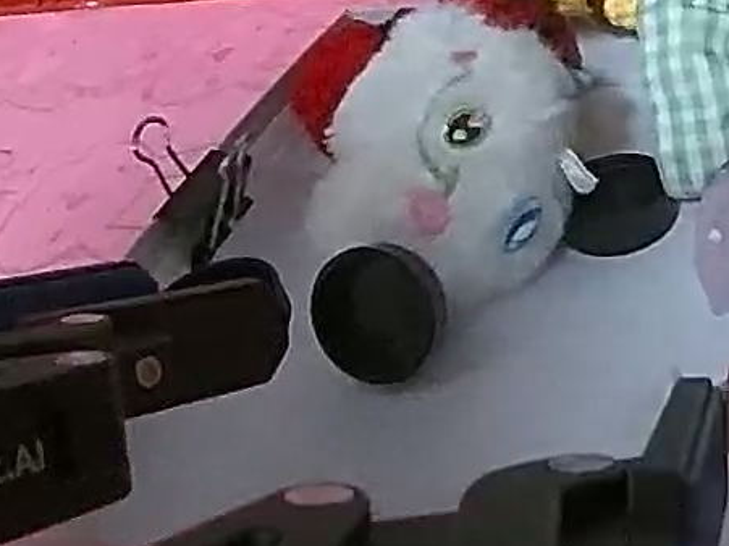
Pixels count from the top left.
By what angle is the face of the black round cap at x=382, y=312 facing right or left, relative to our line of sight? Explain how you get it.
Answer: Normal (right, down, forward): x=-0.42, y=0.14, z=-0.90
Result: 24° left
